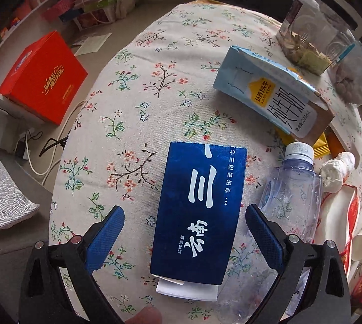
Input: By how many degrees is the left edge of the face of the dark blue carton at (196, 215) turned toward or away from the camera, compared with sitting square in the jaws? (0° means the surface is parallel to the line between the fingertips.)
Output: away from the camera by 5 degrees
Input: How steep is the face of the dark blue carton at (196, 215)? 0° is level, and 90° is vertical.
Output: 4 degrees
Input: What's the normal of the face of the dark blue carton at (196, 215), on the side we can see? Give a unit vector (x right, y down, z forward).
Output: x=-0.10, y=-0.20, z=-0.97
